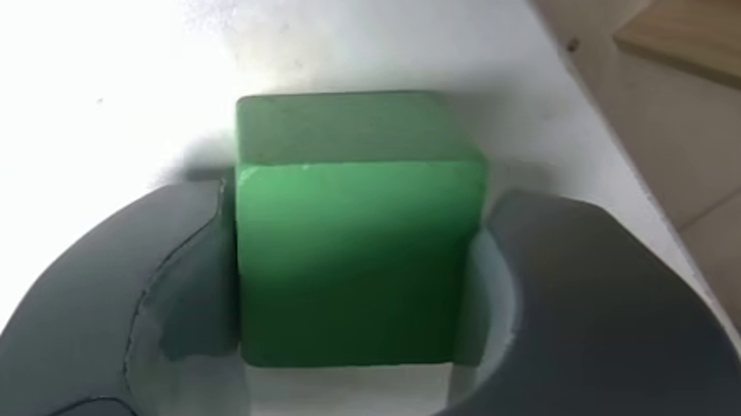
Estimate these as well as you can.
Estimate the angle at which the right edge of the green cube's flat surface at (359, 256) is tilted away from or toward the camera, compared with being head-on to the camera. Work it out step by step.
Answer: Normal (right, down, forward): x=0.14, y=0.37, z=-0.92
Result: 8° away
